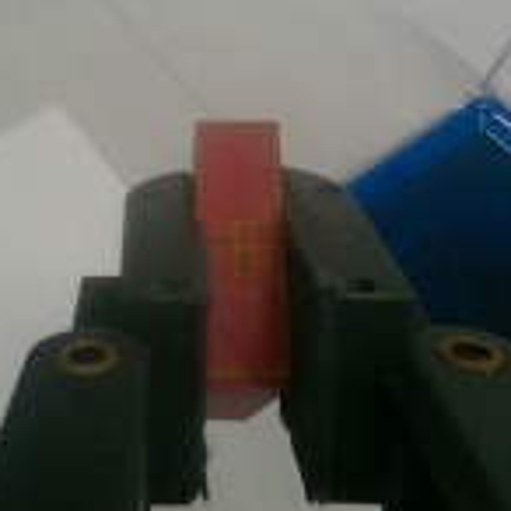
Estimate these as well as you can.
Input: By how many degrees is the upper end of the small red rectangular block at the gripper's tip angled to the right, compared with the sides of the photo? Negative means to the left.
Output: -3
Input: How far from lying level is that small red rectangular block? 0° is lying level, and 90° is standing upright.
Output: 5°
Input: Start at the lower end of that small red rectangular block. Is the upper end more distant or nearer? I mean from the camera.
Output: more distant
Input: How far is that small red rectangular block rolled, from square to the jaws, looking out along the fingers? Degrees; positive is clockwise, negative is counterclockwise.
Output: 0
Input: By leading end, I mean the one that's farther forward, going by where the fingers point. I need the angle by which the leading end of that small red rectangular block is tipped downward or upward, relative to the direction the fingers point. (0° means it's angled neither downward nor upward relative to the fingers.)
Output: 46° upward
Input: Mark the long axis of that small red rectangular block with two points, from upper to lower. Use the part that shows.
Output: column 237, row 119 and column 252, row 418
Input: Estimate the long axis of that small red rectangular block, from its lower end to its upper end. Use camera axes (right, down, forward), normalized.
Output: (-0.05, -0.92, 0.38)
